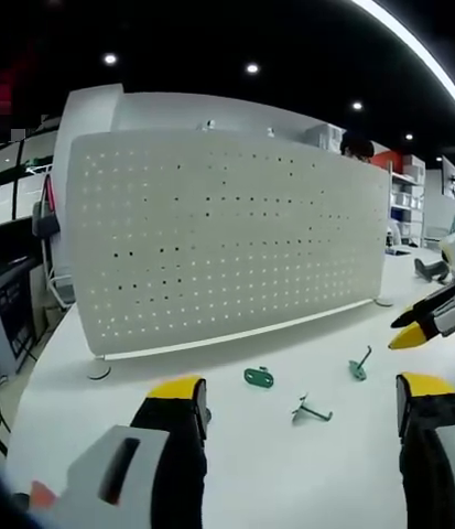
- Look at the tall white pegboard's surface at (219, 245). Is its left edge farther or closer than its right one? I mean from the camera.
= Closer.
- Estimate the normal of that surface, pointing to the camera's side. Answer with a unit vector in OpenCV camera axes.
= x=0.29, y=0.20, z=-0.93
